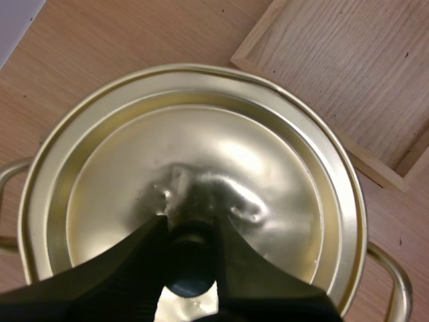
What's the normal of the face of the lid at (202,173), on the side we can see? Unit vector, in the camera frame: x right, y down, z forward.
(-0.03, 0.10, -0.99)

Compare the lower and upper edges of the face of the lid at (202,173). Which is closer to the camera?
upper

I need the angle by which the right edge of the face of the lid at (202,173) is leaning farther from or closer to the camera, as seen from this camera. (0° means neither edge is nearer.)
closer by 4°

